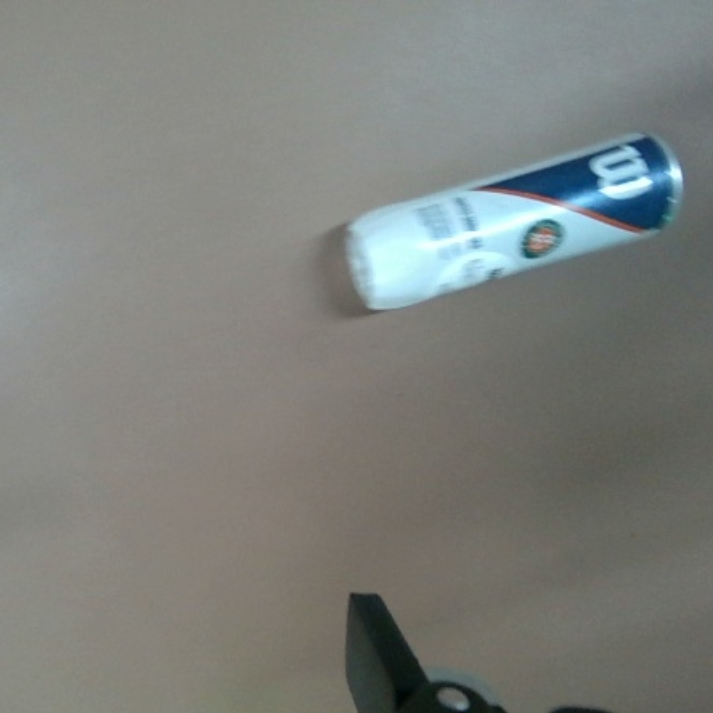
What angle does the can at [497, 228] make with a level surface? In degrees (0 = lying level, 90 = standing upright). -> 1°
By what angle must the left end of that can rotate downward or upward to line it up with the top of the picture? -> turn it 17° upward
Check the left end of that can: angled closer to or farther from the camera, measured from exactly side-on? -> closer to the camera
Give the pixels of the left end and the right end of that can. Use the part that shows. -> [351, 273] and [681, 171]
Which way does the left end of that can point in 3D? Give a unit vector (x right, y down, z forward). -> x=-0.95, y=0.28, z=-0.14
